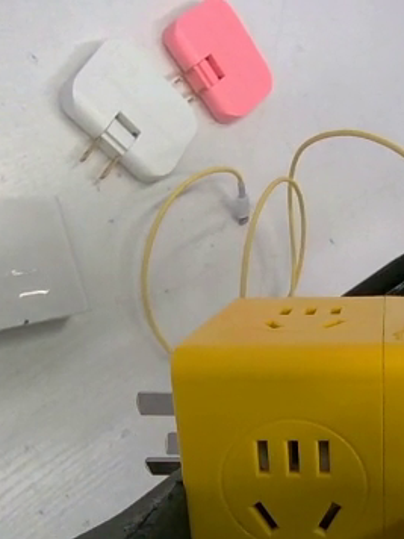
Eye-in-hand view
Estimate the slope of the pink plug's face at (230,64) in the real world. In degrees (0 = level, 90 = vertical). 4 degrees
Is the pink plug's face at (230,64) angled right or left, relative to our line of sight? Right
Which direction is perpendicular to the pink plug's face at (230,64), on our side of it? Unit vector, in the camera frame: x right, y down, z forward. [0.54, -0.14, -0.83]
